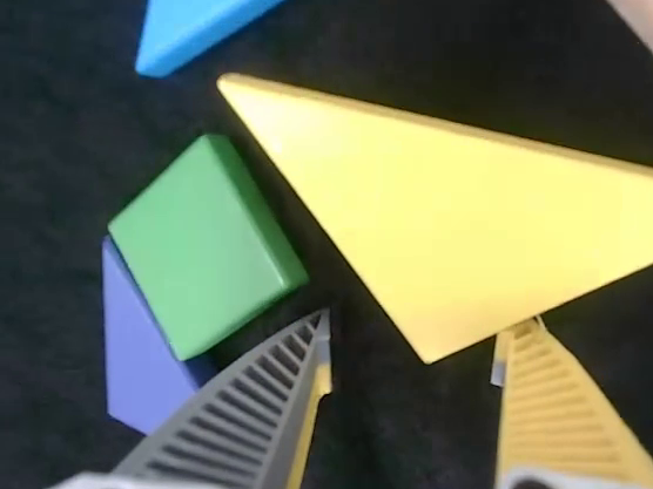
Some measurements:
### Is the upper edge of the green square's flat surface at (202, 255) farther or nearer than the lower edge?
Nearer.

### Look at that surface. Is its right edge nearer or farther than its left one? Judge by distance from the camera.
Nearer.

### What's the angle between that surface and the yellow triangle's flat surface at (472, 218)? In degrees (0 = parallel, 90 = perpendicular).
4 degrees.

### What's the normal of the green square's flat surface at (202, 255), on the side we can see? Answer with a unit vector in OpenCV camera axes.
[-0.29, 0.31, -0.91]

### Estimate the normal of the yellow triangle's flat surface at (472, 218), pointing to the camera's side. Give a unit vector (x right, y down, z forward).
[-0.24, 0.37, -0.90]

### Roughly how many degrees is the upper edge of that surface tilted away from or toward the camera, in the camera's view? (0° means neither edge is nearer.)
Toward the camera by 19 degrees.

